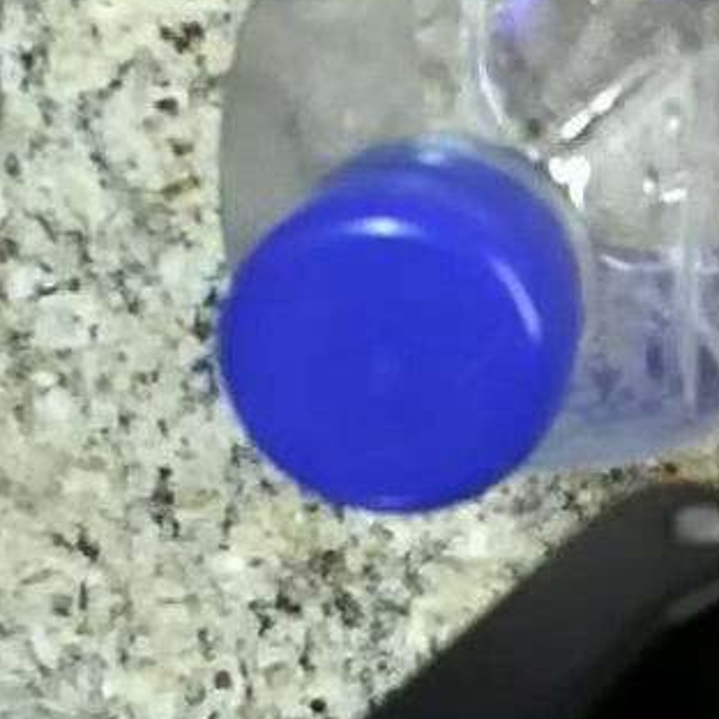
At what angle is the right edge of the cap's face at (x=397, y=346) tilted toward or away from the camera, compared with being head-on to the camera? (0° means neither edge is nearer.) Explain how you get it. Normal (right, down, forward): (-0.23, 0.30, -0.93)
Result: 13 degrees toward the camera.
